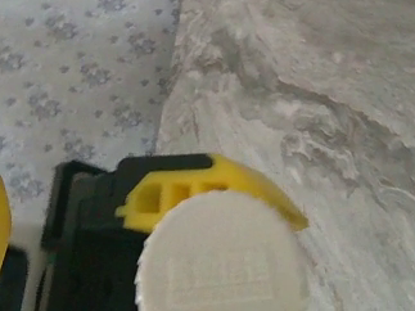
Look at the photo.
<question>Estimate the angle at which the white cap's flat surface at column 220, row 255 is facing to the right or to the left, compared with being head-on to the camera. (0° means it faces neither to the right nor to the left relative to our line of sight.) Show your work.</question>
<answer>Normal (right, down, forward): [-0.09, -0.28, -0.96]
Result: 4° left.</answer>
